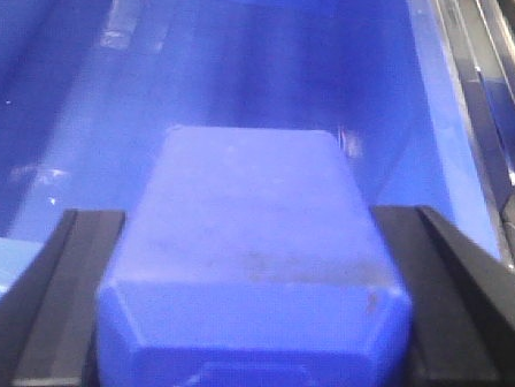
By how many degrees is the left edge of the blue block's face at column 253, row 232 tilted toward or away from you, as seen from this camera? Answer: 5 deg toward me
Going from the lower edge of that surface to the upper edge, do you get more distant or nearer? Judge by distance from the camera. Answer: More distant
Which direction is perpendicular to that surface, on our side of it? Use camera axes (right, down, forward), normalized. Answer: (0.06, -0.84, -0.54)
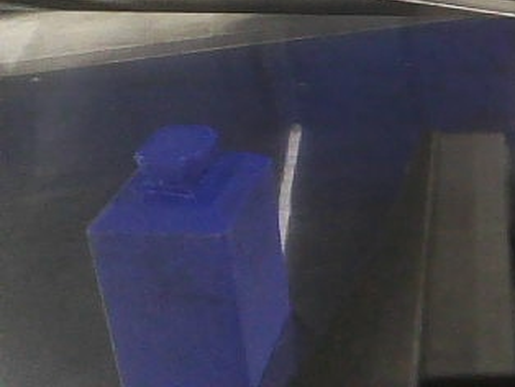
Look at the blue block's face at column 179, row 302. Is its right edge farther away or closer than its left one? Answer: Closer
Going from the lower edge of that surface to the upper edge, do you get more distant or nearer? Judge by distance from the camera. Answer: Nearer
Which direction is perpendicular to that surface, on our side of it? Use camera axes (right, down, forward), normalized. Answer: (-0.32, 0.57, -0.76)
